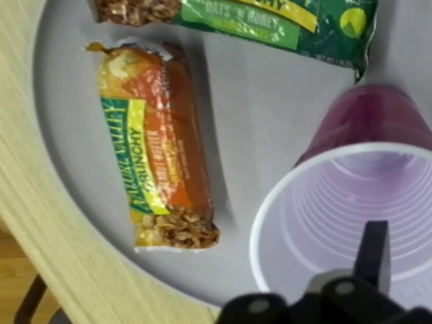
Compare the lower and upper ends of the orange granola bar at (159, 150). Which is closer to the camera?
Upper.
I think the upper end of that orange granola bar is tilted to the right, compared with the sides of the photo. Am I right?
No.
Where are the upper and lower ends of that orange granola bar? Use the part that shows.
(139, 41) and (177, 253)
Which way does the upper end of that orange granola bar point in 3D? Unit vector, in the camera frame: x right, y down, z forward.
x=-0.09, y=-0.91, z=-0.41
